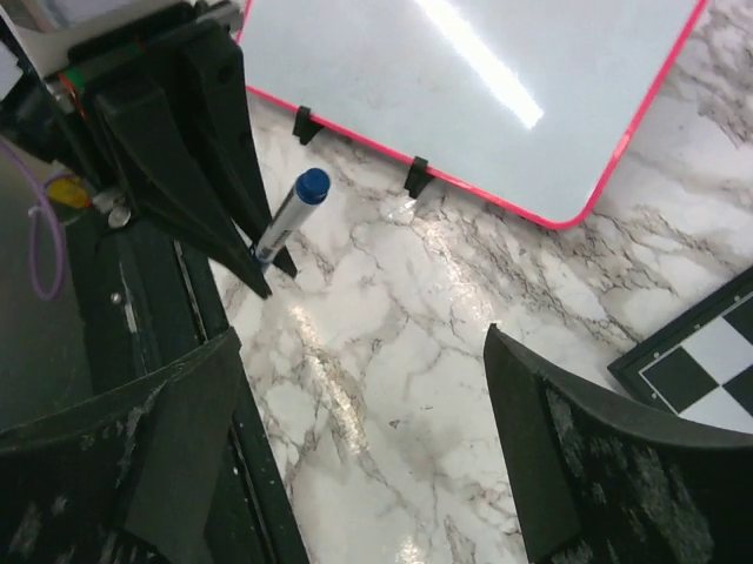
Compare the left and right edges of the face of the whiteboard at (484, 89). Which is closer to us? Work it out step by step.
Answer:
Normal (right, down, forward): [-0.47, 0.06, -0.88]
Result: the right edge
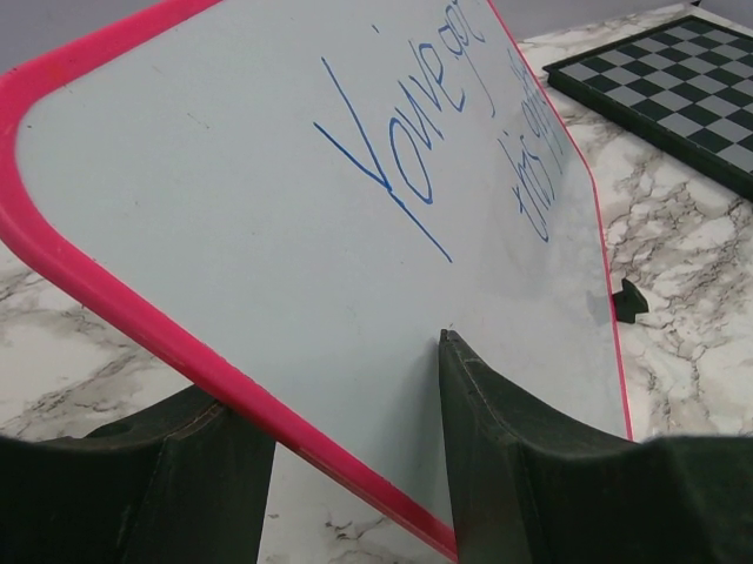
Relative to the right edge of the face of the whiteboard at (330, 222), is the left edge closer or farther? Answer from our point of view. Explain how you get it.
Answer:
Normal (right, down, forward): [0.74, -0.31, -0.60]
Result: closer
